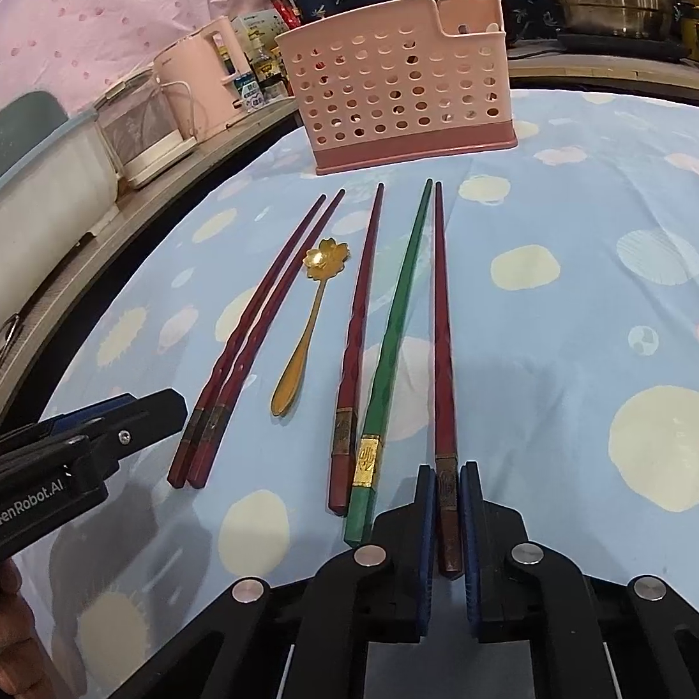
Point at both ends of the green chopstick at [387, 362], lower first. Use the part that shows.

[354, 547] and [430, 179]

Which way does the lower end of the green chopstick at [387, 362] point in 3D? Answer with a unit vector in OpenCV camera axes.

(-0.22, 0.75, -0.63)

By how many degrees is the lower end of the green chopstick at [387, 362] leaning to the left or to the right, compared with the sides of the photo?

To the left by 12 degrees

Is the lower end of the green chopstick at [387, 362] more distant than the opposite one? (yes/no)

No

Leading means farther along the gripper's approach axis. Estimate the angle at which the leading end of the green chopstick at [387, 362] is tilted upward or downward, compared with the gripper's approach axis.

Upward by 38 degrees

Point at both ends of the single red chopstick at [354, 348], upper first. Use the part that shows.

[381, 183] and [339, 516]

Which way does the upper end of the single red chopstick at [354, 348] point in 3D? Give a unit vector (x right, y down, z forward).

(0.10, -0.74, 0.67)

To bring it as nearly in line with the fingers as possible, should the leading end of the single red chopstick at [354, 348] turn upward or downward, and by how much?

Turn it downward by 37 degrees

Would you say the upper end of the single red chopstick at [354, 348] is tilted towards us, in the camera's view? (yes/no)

No

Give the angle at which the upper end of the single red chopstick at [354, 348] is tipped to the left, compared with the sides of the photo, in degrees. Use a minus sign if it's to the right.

-7

